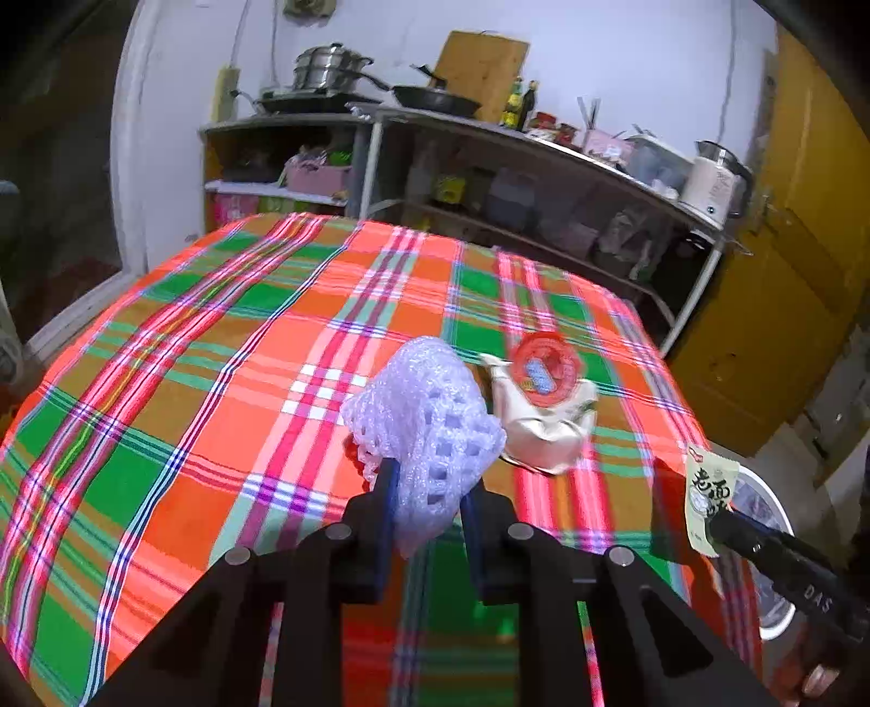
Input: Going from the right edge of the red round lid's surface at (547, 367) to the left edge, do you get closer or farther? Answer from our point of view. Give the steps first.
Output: Normal (right, down, forward): (-0.69, 0.02, -0.72)
Result: farther
